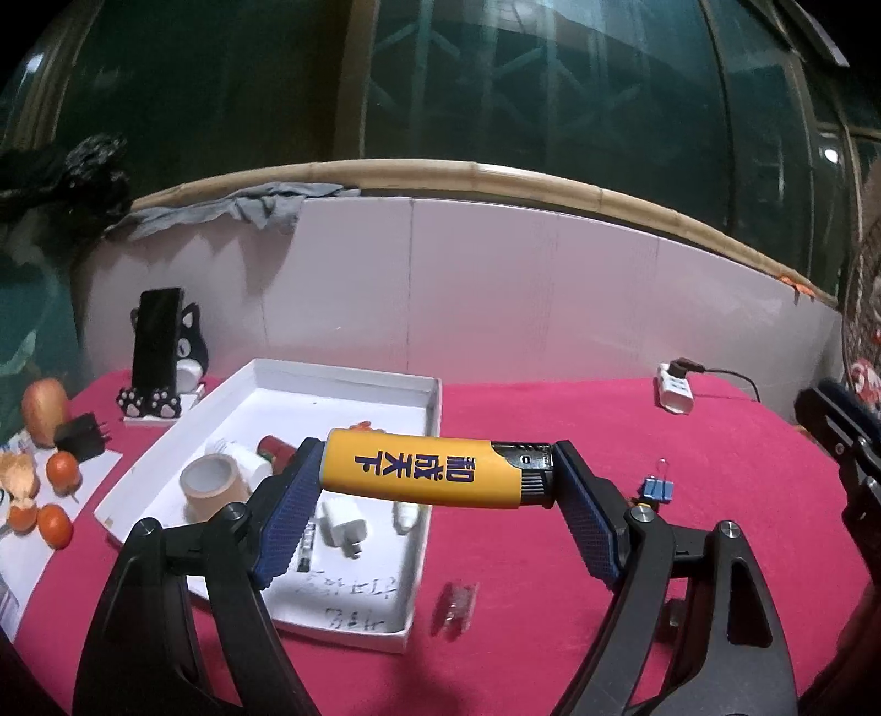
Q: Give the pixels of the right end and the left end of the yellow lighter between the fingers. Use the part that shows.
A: <554, 478> and <322, 456>
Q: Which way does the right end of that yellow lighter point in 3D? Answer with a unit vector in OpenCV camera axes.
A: (1.00, 0.08, -0.05)
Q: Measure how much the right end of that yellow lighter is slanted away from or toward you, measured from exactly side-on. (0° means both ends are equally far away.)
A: toward me by 2°
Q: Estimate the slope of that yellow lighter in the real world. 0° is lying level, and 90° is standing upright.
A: 0°
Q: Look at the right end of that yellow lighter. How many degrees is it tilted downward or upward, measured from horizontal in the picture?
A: downward by 5°
